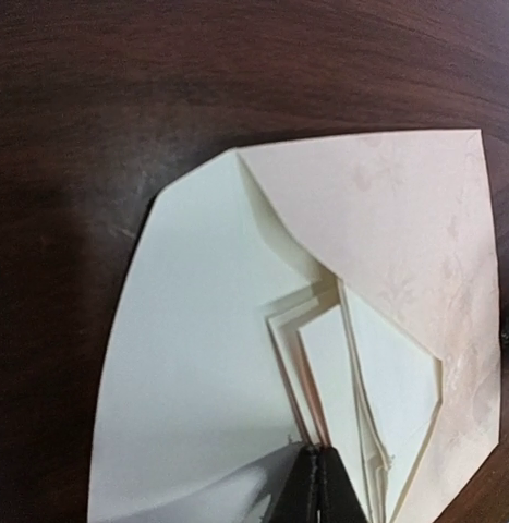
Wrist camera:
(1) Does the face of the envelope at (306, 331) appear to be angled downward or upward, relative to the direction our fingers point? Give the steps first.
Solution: Normal (right, down, forward): x=0.44, y=0.03, z=-0.90
Fingers: x=0.16, y=-0.38, z=0.91
Result: up
